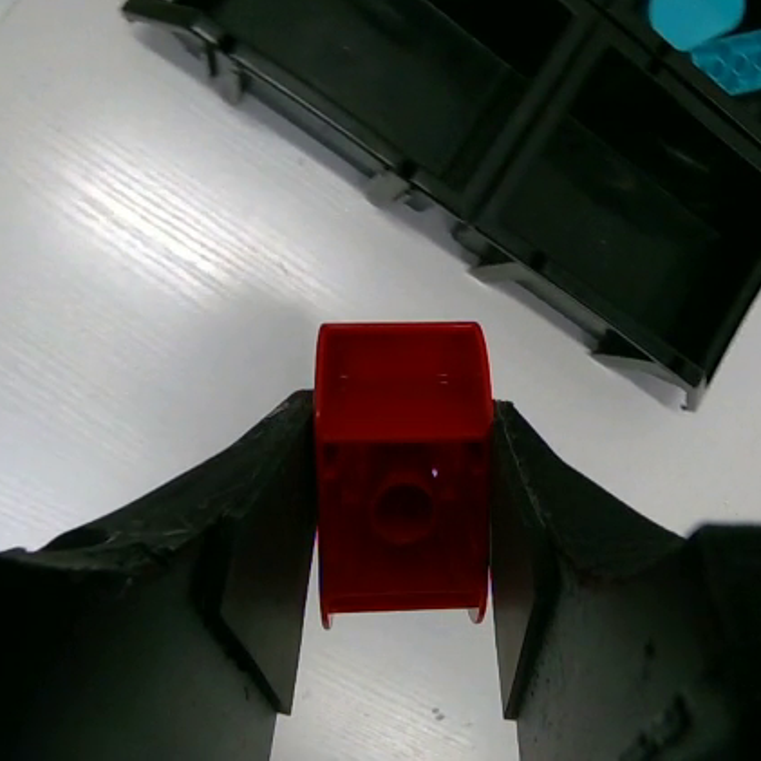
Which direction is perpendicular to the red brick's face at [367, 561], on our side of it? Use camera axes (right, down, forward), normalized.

[0.01, 0.20, -0.98]

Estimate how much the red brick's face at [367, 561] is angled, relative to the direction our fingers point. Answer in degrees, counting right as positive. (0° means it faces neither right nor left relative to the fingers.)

7

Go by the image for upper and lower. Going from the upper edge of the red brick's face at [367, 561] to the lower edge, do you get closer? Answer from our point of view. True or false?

false

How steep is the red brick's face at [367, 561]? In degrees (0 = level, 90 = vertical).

12°

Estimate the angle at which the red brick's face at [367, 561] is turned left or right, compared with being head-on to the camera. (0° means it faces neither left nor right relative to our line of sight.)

0°

